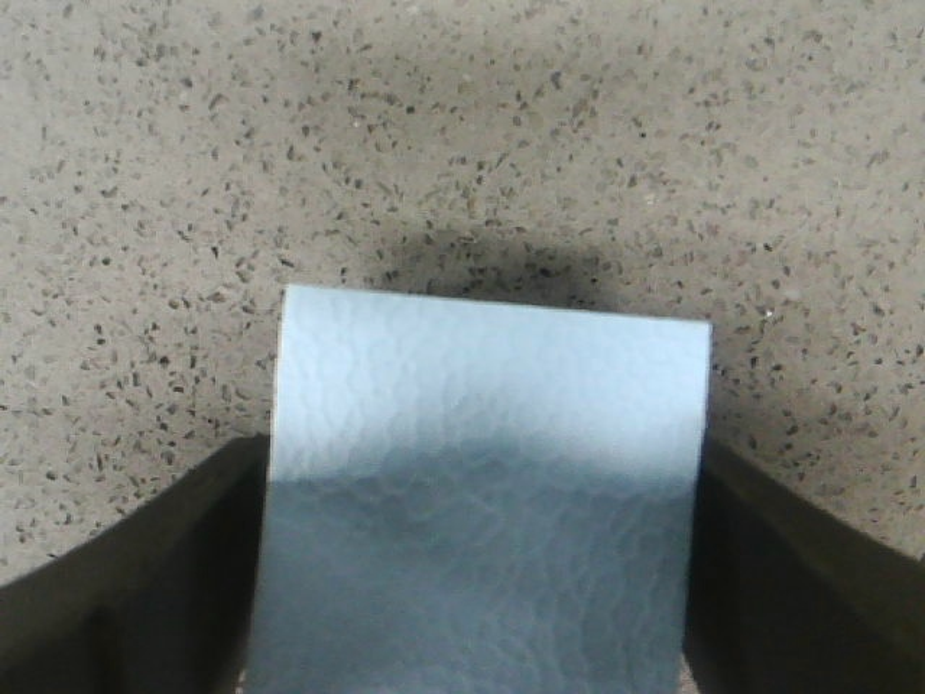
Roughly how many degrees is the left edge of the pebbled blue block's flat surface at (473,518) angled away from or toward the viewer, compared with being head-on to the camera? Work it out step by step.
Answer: Normal (right, down, forward): (0.00, -0.04, -1.00)
Result: toward by 1°
